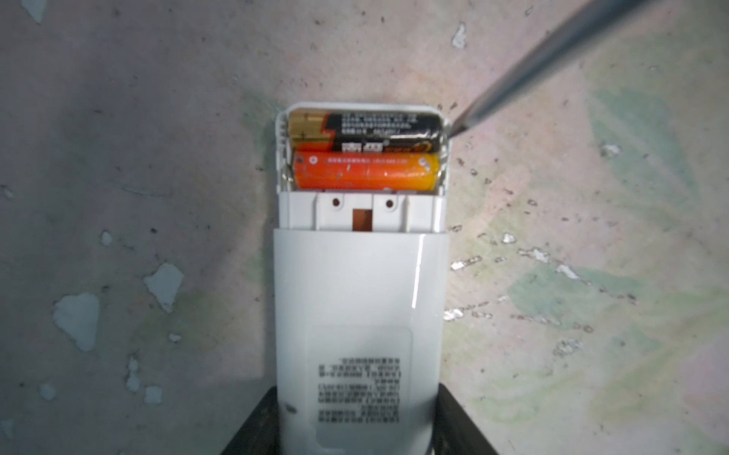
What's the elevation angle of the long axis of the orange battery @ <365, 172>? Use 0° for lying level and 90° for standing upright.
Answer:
2 degrees.
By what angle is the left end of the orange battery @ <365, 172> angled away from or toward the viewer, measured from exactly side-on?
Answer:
Toward by 4 degrees.
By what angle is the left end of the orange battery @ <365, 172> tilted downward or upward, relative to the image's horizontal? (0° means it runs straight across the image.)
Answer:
Up by 2 degrees.
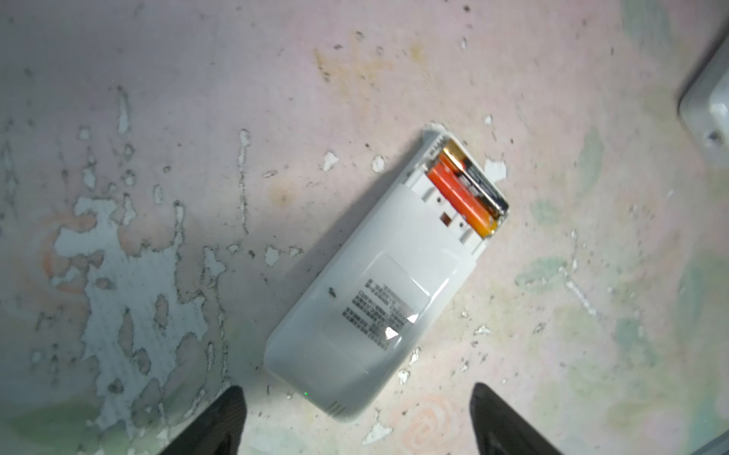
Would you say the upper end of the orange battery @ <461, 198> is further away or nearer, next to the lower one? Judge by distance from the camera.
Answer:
Nearer.
